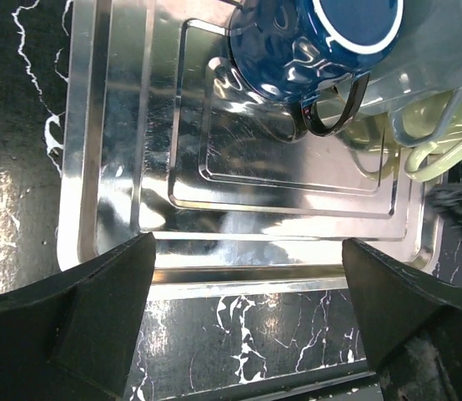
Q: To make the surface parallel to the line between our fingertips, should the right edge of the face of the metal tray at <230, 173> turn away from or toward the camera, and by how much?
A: Turn it 25 degrees toward the camera
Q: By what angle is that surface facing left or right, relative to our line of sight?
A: 21 degrees right
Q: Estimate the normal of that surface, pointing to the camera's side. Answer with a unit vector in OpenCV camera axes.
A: x=0.37, y=0.05, z=-0.93
